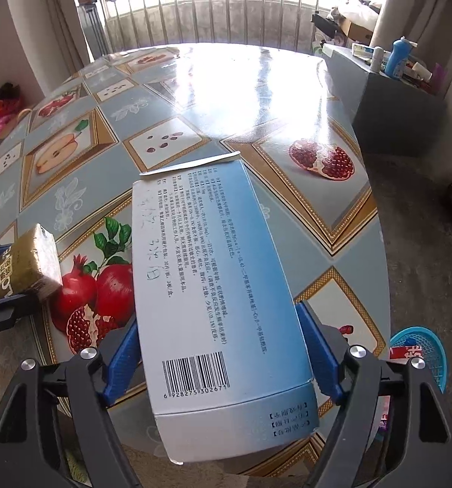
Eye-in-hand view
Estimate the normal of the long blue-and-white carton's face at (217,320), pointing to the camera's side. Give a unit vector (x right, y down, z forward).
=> (-0.03, -0.51, -0.86)
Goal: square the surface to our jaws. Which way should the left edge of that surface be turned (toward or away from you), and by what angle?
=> turn it toward me by 3 deg
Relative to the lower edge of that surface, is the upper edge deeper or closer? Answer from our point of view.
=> deeper
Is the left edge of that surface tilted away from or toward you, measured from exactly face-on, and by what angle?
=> away by 3 deg
